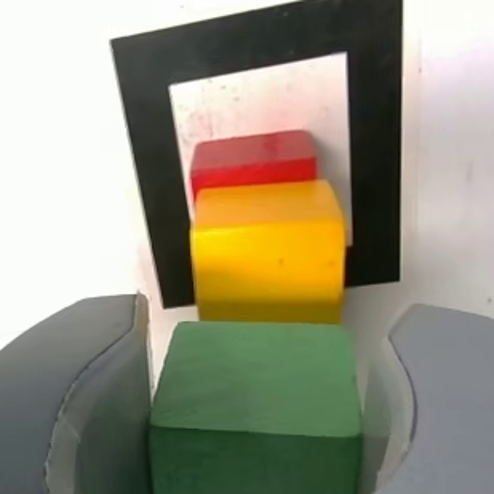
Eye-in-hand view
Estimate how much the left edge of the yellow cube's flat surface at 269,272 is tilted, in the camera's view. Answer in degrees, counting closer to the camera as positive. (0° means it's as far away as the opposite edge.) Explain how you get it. Normal (right, down, forward): [-0.03, 0.32, -0.95]
Result: 0
